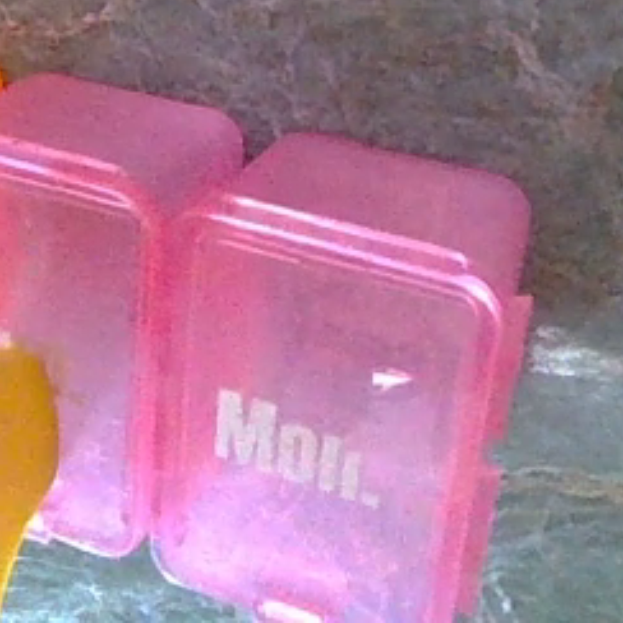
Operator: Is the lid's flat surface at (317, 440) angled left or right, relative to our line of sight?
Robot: Left.
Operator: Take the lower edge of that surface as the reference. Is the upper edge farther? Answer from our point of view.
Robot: No.
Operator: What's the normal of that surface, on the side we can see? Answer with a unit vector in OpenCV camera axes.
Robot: [-0.33, 0.52, -0.79]
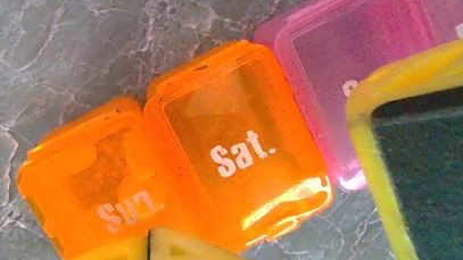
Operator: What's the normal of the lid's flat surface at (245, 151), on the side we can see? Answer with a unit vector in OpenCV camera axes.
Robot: [0.24, 0.23, -0.94]
